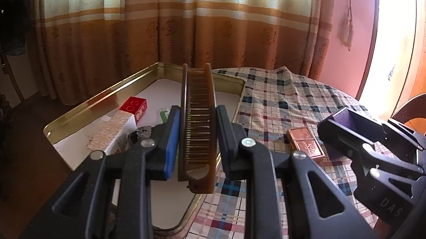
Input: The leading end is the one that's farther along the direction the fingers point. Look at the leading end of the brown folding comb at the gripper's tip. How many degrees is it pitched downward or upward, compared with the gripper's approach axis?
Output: up by 35°
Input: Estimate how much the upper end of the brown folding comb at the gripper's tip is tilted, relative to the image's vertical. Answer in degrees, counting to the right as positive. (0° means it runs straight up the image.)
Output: 0
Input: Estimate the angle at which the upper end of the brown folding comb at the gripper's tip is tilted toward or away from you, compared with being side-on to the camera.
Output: away by 22°
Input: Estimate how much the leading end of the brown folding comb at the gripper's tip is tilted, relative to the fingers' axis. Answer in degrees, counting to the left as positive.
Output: -1
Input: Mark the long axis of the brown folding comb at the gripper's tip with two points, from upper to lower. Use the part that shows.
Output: column 198, row 63 and column 197, row 194
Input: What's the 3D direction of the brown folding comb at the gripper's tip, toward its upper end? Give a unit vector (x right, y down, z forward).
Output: [-0.04, -0.93, 0.38]
